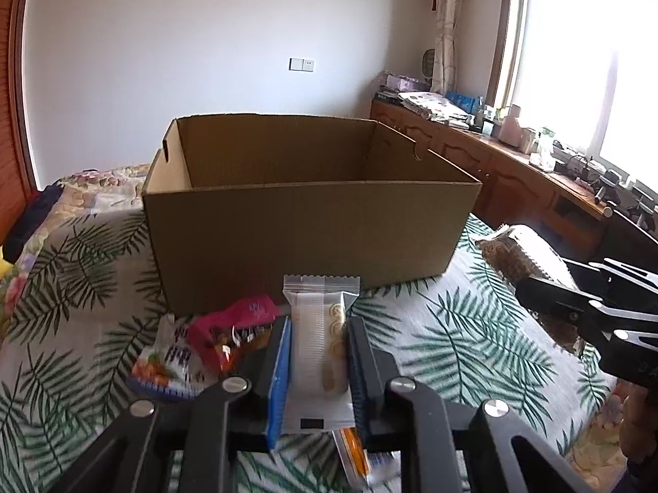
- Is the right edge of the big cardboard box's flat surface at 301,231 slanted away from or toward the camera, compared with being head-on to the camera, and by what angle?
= away by 20 degrees
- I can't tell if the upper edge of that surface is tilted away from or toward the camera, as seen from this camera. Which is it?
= toward
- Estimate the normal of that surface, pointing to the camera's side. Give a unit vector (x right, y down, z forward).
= x=0.35, y=0.61, z=-0.71
